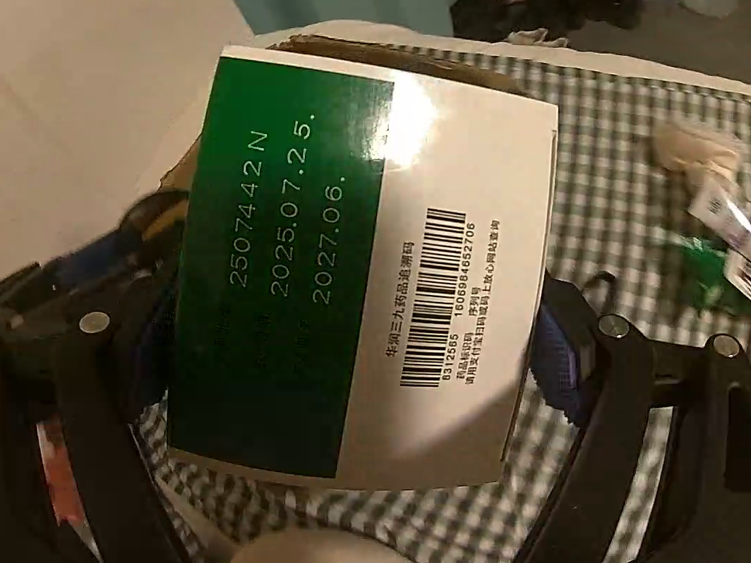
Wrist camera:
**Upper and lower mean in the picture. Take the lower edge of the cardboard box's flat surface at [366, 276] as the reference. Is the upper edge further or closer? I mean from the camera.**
Closer

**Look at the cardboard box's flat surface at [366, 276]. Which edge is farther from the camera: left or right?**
The right edge

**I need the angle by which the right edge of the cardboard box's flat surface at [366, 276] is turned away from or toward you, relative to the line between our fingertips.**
7° away from me

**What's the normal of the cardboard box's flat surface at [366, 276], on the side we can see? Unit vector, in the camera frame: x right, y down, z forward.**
x=0.17, y=0.15, z=-0.97

